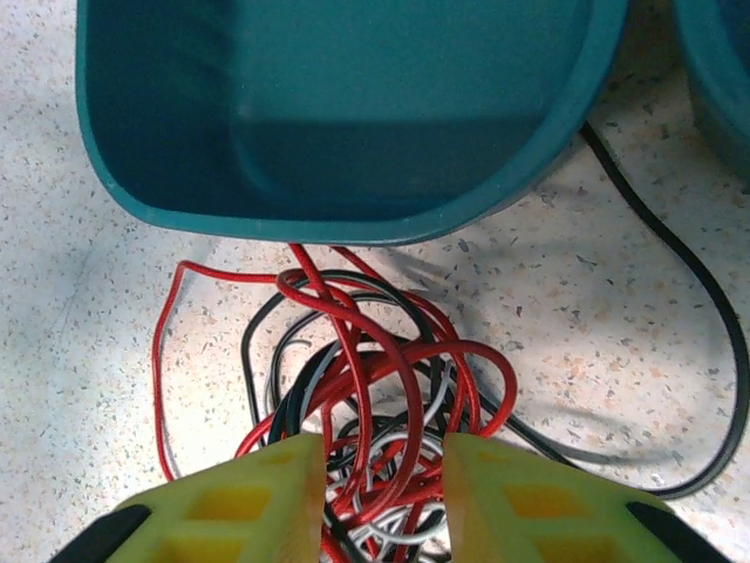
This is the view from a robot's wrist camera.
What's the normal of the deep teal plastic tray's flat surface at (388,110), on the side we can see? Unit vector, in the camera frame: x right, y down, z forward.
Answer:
[-0.45, 0.01, -0.89]
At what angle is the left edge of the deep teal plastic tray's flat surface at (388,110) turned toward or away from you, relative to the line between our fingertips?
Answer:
away by 26°
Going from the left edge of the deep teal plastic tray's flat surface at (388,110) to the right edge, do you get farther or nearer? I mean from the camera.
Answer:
nearer
